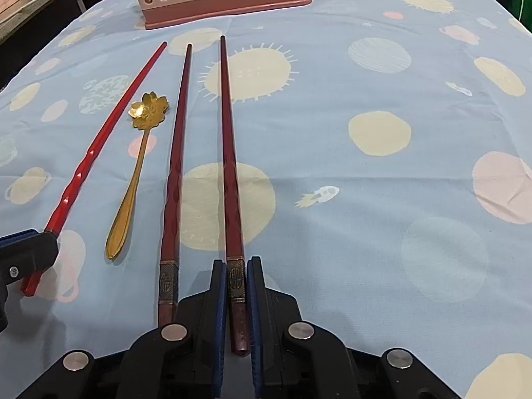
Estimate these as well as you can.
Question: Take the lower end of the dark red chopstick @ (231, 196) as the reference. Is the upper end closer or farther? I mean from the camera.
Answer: farther

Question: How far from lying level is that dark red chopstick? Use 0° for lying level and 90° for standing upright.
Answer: 1 degree

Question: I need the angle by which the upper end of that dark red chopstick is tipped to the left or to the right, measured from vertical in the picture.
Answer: to the left by 3 degrees

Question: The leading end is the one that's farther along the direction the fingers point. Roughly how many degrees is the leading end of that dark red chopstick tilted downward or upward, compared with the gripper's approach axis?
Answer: upward by 37 degrees

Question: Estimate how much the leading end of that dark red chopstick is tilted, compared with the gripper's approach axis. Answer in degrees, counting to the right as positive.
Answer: -4

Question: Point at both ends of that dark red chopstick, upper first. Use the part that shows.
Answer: (222, 36) and (241, 356)

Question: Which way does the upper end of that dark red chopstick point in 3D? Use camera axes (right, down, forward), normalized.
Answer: x=-0.11, y=-0.80, z=0.59

